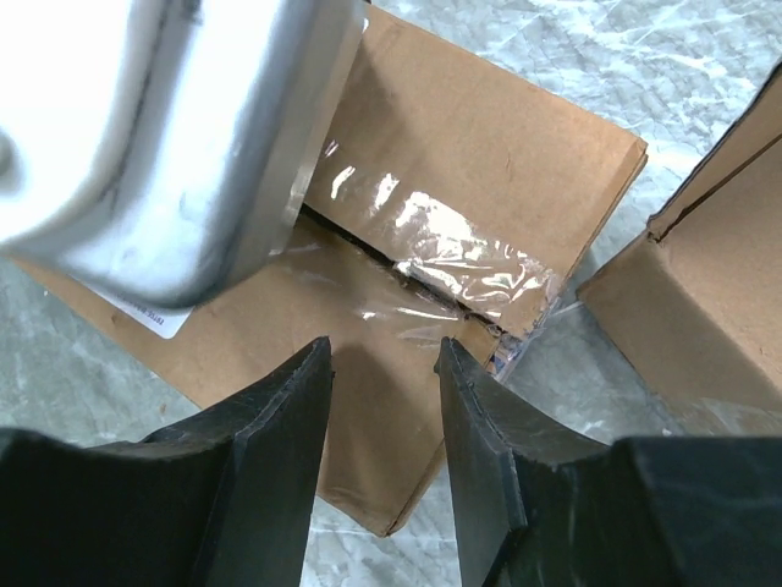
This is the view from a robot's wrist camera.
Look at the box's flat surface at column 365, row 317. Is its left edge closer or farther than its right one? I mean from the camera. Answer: Farther.
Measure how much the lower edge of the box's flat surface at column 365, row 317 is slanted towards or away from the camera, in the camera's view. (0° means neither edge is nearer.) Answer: Towards the camera by 3°.
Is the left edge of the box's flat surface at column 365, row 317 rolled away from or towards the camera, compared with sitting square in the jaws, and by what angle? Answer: Away from the camera by 10°.
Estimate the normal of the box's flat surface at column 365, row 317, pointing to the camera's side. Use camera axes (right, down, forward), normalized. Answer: (-0.20, -0.09, -0.98)
